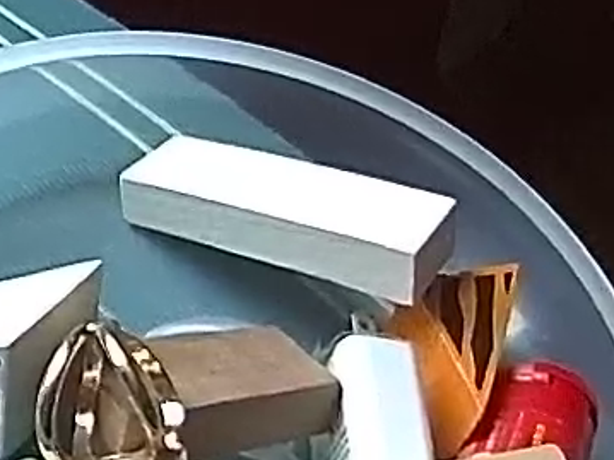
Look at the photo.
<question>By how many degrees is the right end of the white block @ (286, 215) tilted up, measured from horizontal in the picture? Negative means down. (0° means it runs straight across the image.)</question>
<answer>-16</answer>
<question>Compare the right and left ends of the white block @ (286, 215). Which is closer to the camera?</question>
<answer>right</answer>
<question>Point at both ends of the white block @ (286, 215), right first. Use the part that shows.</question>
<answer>(447, 262) and (123, 171)</answer>
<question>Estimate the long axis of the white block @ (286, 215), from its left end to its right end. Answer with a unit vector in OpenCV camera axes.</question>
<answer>[0.86, 0.23, -0.45]</answer>
